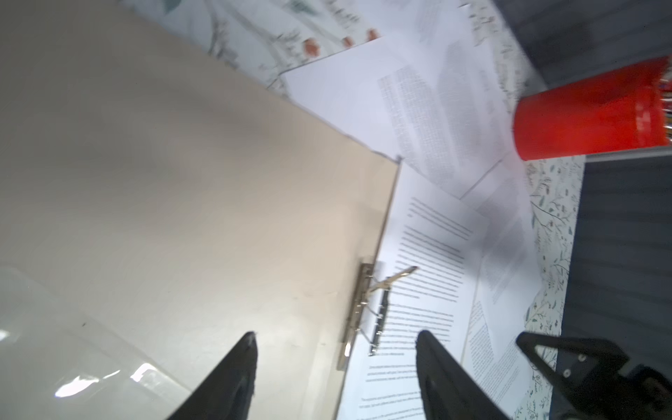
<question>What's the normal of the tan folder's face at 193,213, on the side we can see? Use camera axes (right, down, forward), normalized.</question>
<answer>x=0.52, y=0.04, z=-0.85</answer>
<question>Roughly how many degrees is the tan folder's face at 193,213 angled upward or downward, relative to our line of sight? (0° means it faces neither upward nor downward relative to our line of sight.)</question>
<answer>3° downward</answer>
